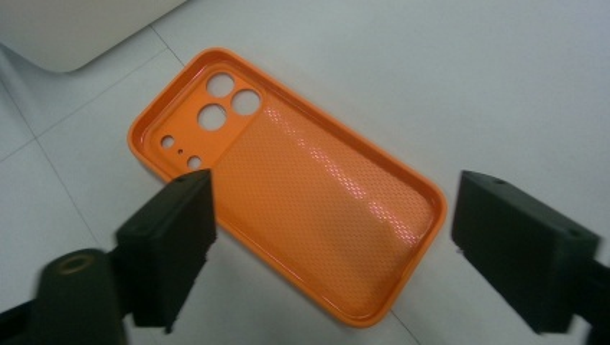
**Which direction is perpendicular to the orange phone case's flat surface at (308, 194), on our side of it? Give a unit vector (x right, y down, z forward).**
(-0.05, -0.28, -0.96)

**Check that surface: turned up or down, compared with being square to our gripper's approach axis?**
up

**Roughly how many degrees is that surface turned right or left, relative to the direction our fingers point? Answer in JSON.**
{"direction": "left", "degrees": 4}

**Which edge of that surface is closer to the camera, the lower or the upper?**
lower

